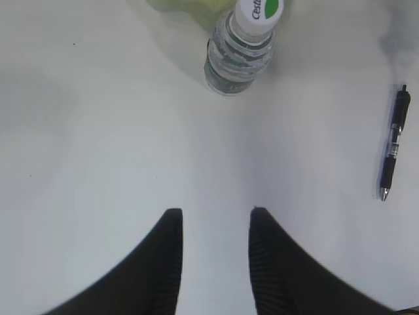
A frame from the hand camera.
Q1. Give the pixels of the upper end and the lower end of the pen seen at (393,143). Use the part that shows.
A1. (404,84) and (382,200)

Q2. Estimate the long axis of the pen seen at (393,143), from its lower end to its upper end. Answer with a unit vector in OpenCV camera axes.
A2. [0.21, -0.98, 0.01]

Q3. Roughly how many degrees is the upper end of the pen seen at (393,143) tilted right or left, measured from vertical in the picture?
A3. 11° right

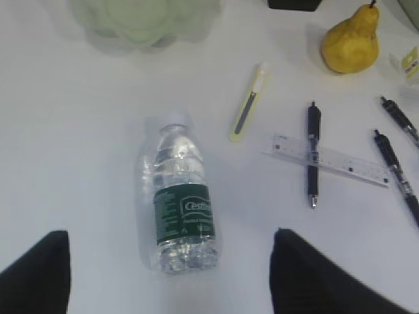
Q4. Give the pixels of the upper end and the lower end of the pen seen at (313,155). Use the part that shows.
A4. (314,101) and (312,208)

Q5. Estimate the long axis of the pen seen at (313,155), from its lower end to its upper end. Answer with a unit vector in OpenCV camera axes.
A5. [0.12, -0.91, 0.41]

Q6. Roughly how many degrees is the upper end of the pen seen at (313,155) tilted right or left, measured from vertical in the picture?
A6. 1° right

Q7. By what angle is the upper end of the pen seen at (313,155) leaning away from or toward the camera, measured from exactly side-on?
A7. 26° away

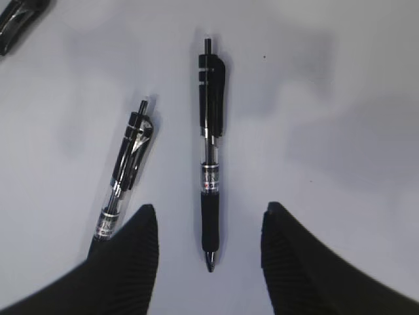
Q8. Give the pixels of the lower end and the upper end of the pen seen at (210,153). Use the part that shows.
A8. (209,272) and (212,38)

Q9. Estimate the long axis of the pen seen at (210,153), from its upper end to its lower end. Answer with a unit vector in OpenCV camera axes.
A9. [-0.01, 0.98, 0.19]

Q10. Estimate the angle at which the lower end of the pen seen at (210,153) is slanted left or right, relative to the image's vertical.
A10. 1° left

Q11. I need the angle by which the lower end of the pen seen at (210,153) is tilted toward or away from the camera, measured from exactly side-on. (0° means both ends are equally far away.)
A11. 12° away

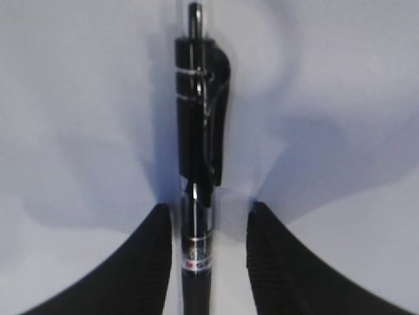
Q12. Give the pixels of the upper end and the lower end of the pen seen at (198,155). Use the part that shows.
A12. (201,2) and (195,314)

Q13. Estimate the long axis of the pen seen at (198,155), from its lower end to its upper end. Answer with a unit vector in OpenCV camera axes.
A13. [0.03, -0.91, -0.42]

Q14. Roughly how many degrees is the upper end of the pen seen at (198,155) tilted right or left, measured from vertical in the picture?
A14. 1° right

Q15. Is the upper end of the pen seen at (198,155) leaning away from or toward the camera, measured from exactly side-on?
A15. Toward

